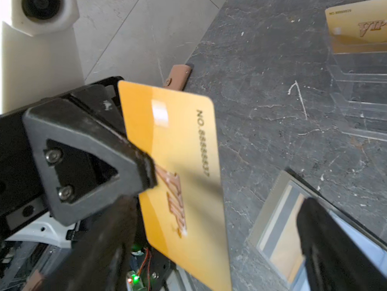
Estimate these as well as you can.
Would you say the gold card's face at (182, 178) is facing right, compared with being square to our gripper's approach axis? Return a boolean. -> false
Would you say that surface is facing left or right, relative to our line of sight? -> left
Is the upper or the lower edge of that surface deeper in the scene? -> lower
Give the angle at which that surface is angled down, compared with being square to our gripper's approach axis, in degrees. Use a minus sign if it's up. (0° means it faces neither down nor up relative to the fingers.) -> -8
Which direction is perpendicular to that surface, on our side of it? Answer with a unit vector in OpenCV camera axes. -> [-0.64, 0.46, -0.62]
